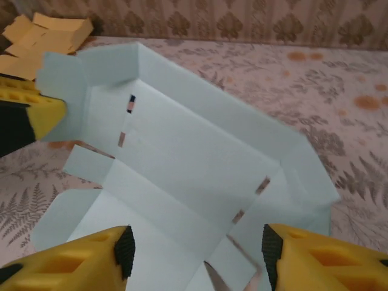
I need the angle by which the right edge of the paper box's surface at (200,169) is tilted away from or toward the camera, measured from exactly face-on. 28° toward the camera.
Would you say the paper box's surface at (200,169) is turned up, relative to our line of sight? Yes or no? No.
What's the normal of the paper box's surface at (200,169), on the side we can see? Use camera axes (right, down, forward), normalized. (-0.44, 0.38, -0.81)
